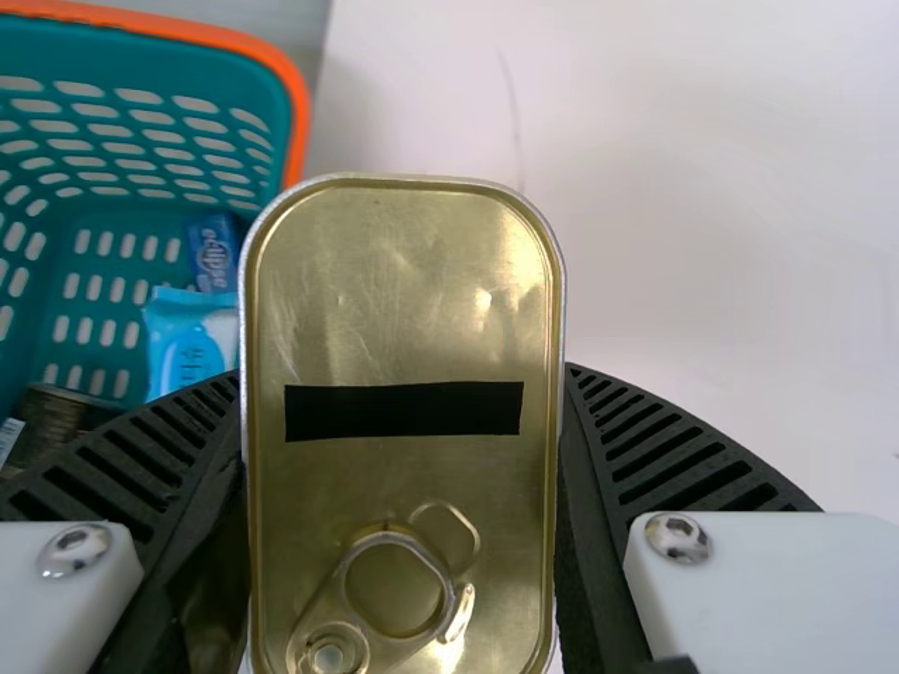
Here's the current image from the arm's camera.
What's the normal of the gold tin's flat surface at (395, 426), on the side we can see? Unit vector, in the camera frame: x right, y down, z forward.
[0.14, 0.01, -0.99]

